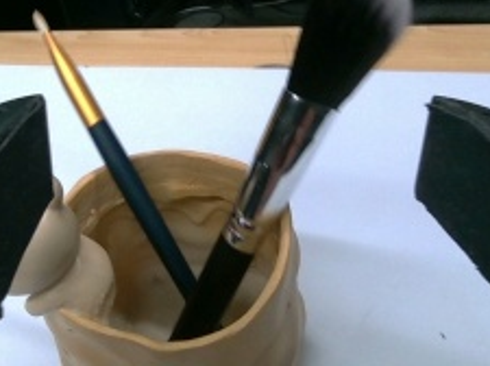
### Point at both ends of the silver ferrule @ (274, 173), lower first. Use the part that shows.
(238, 249) and (309, 99)

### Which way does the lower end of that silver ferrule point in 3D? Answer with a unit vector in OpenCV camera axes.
[-0.39, 0.83, 0.40]

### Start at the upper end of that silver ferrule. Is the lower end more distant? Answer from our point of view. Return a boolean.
True

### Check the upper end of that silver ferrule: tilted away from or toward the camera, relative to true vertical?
Away.

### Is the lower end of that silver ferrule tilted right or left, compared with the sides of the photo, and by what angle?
Left by 25°.

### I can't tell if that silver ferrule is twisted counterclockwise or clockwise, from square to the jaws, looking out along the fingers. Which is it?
Clockwise.

